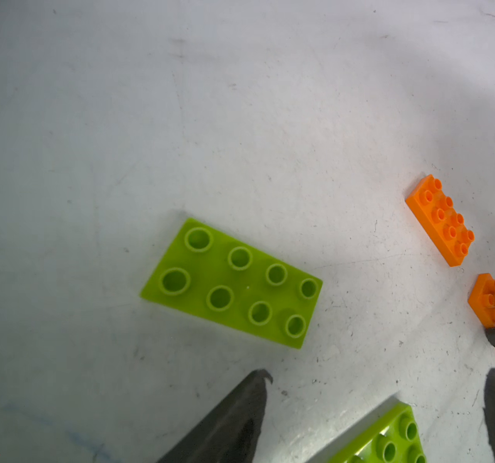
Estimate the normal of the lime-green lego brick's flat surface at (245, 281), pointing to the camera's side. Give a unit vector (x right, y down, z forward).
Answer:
x=0.20, y=-0.20, z=-0.96
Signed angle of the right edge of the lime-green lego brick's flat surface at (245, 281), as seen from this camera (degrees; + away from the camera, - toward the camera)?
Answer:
11
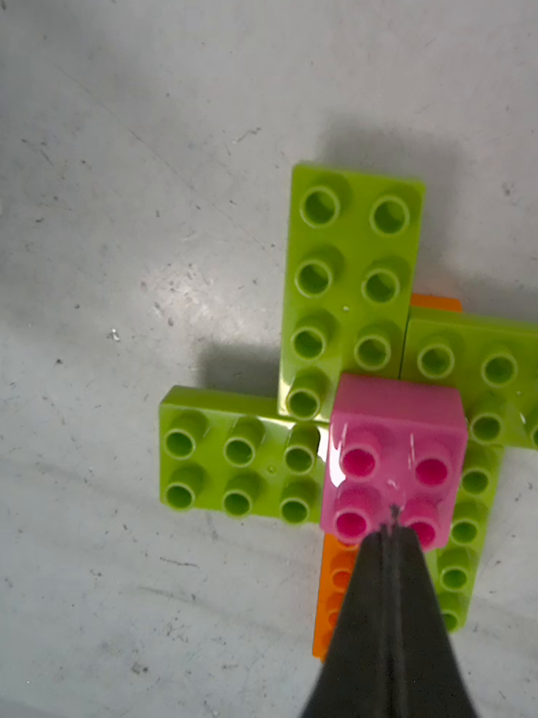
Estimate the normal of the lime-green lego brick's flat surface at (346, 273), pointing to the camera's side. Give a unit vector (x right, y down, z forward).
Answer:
x=-0.22, y=0.42, z=-0.88
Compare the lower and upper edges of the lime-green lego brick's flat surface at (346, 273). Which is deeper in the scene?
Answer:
The lower edge
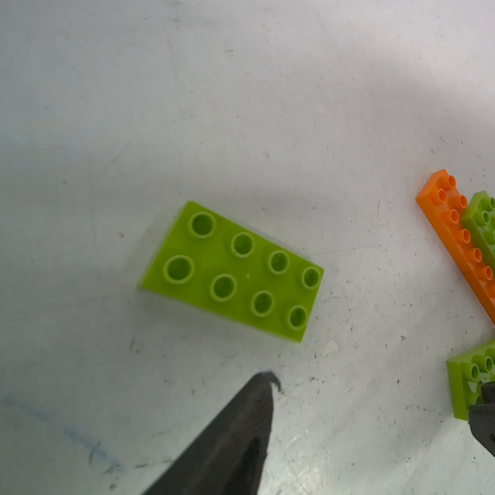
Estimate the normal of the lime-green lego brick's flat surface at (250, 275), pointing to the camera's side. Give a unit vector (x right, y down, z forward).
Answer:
x=0.39, y=-0.13, z=-0.91
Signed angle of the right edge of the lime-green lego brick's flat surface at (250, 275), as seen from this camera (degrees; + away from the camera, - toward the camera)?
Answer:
24
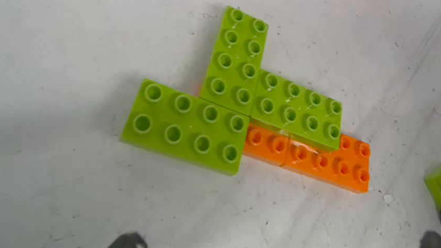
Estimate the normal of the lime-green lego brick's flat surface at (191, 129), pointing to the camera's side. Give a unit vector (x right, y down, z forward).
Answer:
x=0.33, y=-0.24, z=-0.91
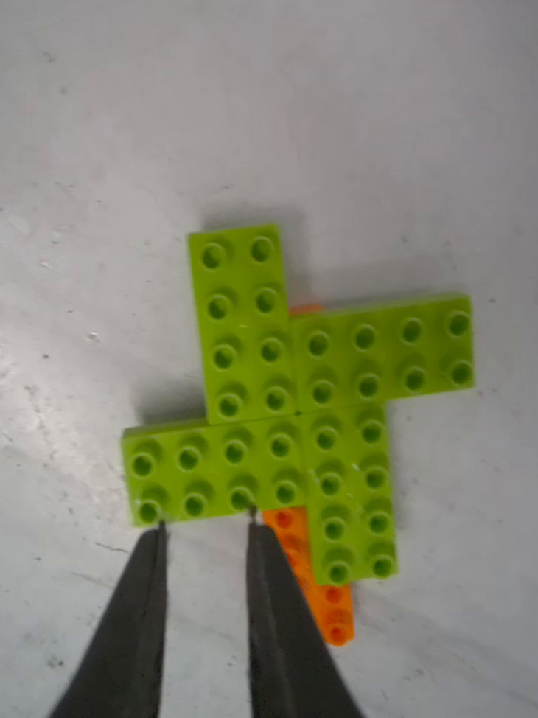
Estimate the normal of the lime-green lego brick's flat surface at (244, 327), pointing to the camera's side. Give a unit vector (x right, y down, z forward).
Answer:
x=0.13, y=0.26, z=-0.96
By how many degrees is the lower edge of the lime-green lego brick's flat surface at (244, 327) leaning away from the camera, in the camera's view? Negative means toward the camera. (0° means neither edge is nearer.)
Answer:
12
